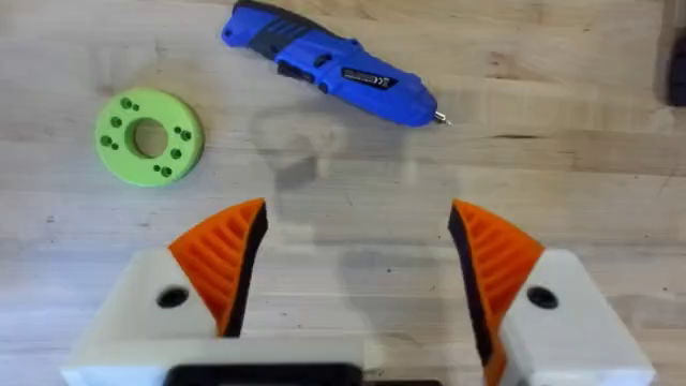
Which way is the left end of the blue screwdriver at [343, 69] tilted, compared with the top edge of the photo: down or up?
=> Up
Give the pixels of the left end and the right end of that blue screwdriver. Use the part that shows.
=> [229, 9] and [447, 124]
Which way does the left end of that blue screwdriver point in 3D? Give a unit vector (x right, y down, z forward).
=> (-0.89, -0.44, -0.10)
